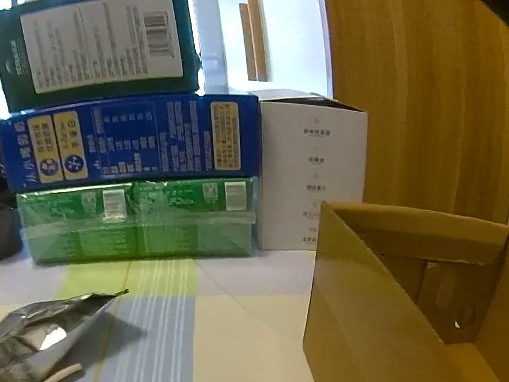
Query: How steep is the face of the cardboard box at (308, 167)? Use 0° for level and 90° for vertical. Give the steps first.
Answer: Normal (right, down, forward): x=0.20, y=0.29, z=-0.93
Up: x=0.05, y=-0.95, z=-0.31
Result: 89°
